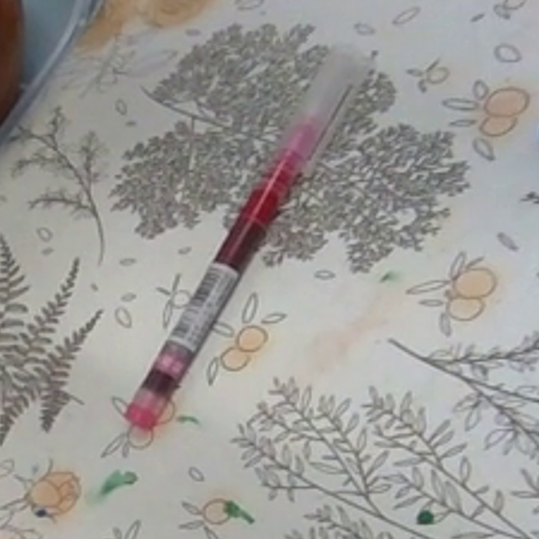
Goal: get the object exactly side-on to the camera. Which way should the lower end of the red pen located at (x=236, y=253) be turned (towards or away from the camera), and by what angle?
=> turn it 23 degrees away from the camera
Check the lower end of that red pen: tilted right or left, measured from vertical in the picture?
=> left
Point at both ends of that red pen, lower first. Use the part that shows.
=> (x=134, y=426) and (x=354, y=54)
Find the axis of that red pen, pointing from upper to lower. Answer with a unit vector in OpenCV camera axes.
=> x=-0.43, y=0.82, z=-0.37
